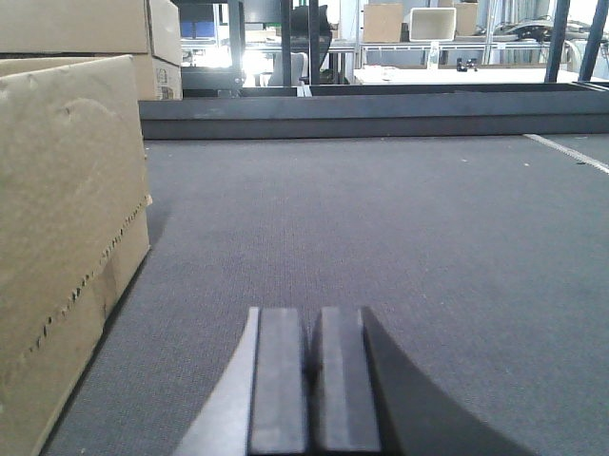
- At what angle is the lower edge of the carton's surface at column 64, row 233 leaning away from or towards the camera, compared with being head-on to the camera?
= Away by 1°
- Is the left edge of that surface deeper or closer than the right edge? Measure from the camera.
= Closer
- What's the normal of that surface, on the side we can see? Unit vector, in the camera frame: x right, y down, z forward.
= (1.00, 0.00, 0.06)
